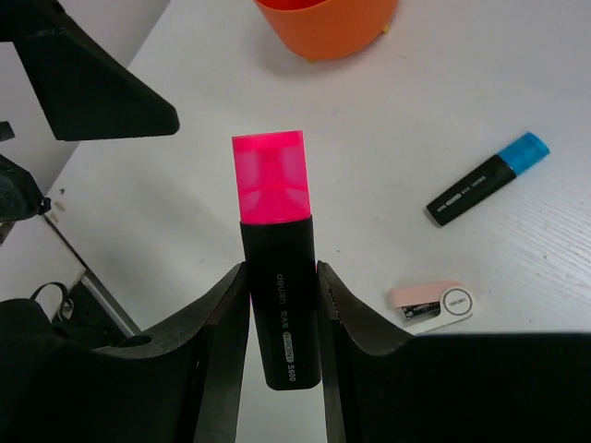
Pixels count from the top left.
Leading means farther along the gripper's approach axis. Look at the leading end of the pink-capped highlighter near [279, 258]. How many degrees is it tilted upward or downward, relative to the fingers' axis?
Up by 52°
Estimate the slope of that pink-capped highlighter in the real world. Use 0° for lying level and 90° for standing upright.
26°
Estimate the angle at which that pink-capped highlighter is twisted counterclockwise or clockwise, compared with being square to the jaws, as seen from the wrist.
CCW by 6°
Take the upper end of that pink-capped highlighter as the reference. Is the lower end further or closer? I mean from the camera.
Further
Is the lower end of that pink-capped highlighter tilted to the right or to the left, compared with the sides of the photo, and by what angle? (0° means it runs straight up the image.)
Right by 6°
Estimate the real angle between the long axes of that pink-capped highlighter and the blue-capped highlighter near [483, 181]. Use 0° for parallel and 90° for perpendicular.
57°
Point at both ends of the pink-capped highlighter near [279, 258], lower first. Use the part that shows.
[294, 389] and [265, 133]
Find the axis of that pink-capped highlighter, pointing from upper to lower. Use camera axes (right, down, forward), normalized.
x=0.10, y=0.98, z=0.20
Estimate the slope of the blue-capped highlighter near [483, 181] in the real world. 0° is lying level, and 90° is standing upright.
2°
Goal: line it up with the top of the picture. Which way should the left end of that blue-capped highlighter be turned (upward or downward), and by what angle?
Turn it up by 34°
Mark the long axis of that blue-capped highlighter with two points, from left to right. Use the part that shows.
[432, 216] and [542, 141]
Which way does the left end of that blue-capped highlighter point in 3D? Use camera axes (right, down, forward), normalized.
x=-0.78, y=0.58, z=0.24
